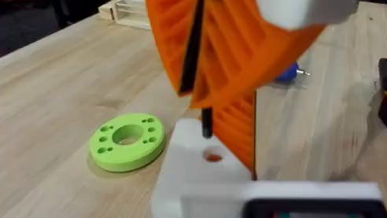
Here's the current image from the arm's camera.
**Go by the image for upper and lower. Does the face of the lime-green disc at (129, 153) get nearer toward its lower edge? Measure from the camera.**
Yes

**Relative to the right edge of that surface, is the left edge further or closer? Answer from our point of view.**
Further

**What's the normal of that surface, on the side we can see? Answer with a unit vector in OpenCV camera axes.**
x=-0.08, y=-0.77, z=-0.64

